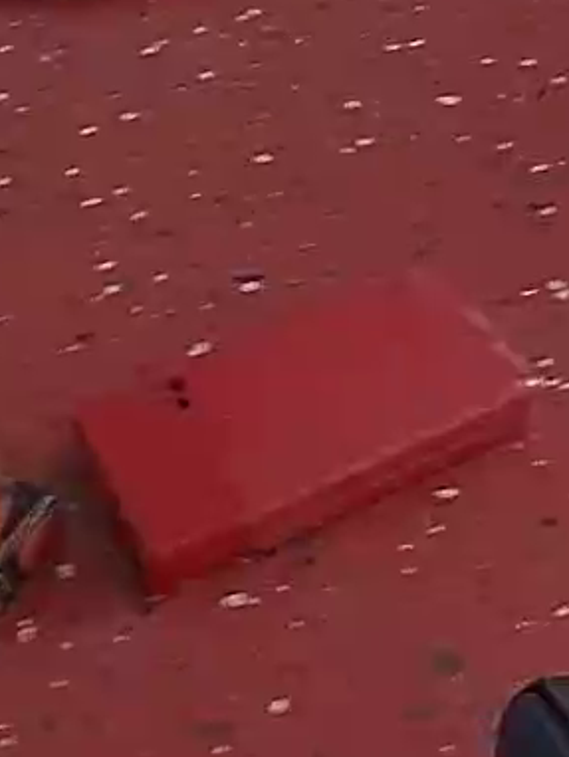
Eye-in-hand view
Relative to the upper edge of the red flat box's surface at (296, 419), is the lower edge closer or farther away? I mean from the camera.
closer

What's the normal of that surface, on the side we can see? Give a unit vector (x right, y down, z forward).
[-0.04, -0.66, -0.75]

